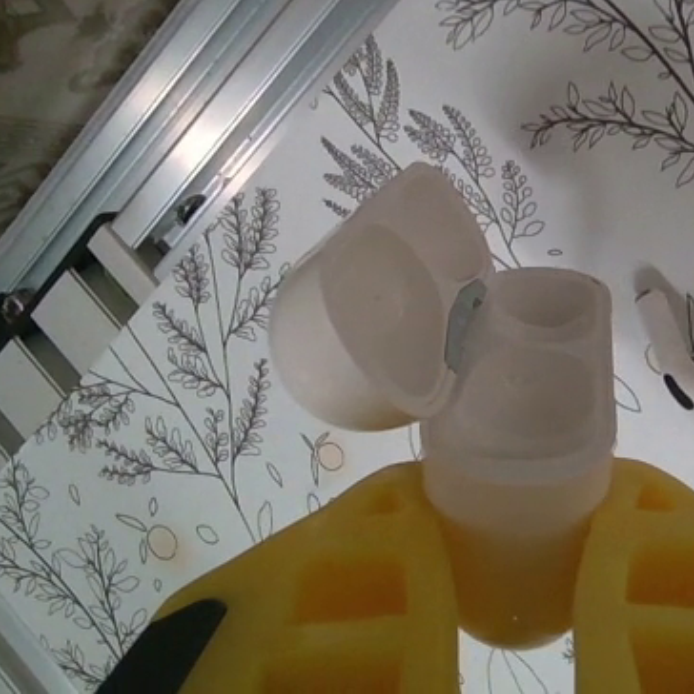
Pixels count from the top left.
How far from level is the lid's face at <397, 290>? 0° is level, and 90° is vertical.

87°.

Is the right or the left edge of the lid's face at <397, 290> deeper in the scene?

Right.

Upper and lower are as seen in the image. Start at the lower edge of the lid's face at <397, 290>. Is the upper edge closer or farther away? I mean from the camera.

Farther away.

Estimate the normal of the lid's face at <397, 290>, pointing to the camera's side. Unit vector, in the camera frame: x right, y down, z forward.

x=0.72, y=-0.45, z=-0.53

